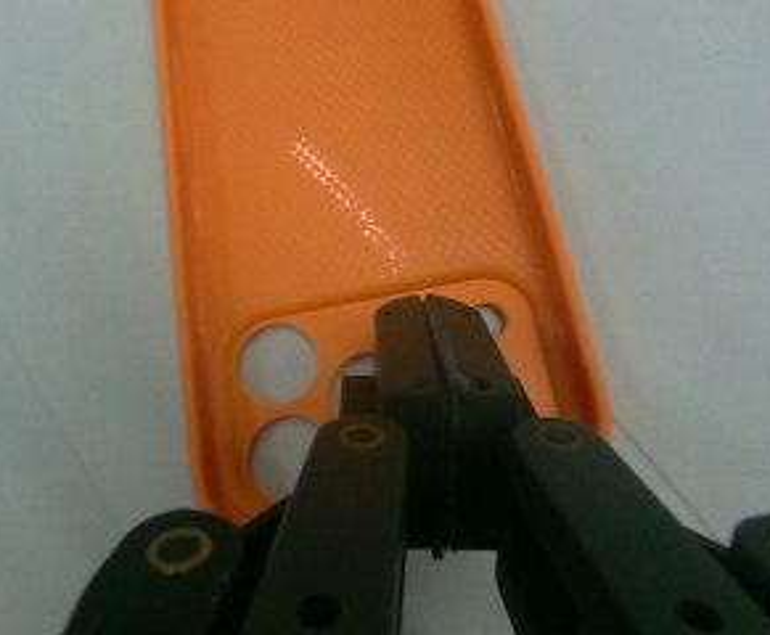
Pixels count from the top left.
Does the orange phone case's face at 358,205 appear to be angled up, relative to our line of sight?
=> Yes.
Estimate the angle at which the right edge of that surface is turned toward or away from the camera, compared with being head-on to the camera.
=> Toward the camera by 6 degrees.
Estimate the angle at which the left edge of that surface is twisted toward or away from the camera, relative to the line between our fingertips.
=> Away from the camera by 5 degrees.
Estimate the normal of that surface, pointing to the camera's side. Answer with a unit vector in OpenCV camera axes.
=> [-0.05, -0.23, -0.97]
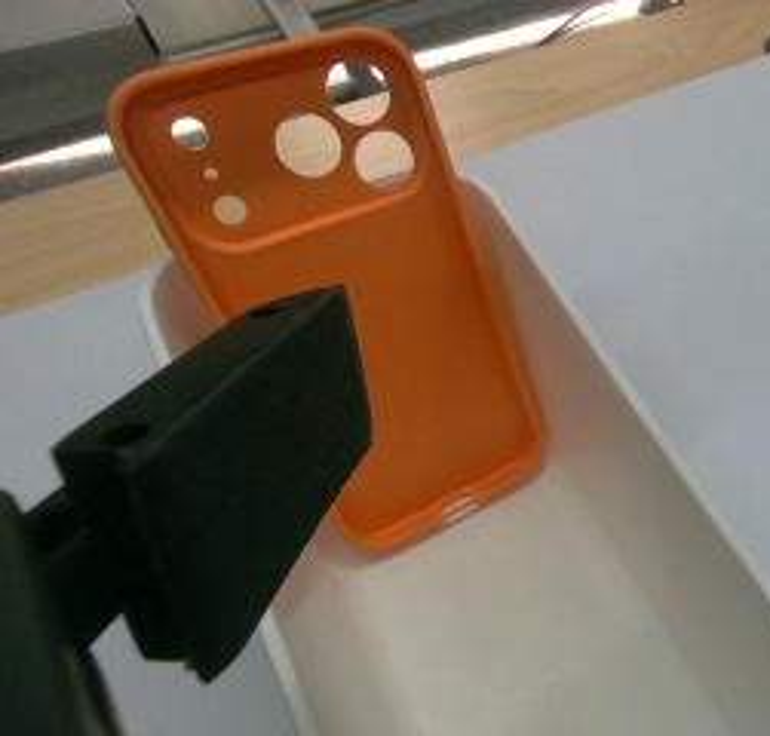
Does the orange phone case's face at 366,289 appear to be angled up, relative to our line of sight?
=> No.
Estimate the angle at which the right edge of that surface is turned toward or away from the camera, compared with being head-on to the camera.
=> Away from the camera by 7 degrees.
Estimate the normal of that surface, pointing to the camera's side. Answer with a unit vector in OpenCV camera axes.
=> [0.14, 0.36, -0.92]
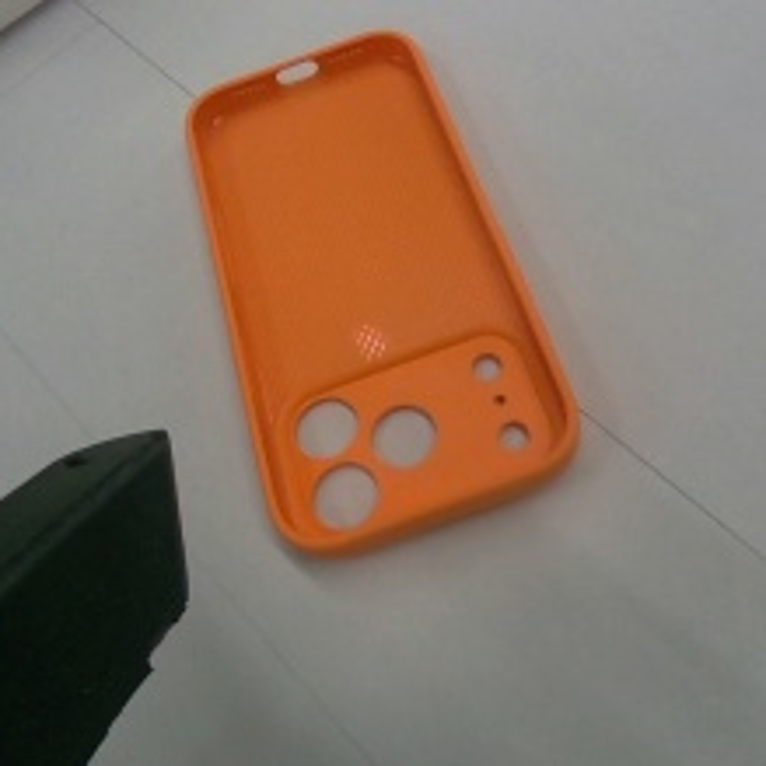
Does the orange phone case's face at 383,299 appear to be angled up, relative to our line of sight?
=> Yes.
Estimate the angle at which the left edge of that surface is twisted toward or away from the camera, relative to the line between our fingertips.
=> Away from the camera by 7 degrees.
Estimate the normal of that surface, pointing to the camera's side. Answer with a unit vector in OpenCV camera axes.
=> [-0.24, -0.41, -0.88]
